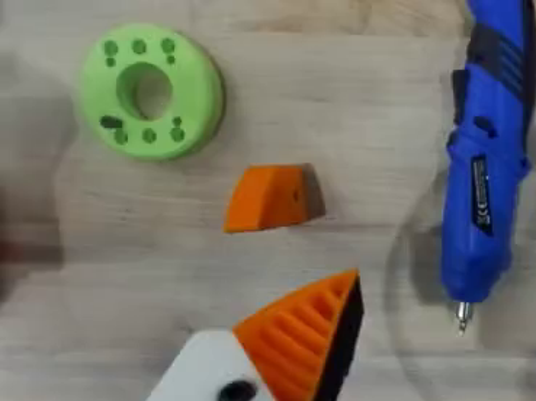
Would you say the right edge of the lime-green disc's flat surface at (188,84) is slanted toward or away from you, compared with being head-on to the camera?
Toward.

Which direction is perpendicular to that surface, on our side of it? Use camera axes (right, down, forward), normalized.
x=-0.36, y=0.02, z=-0.93

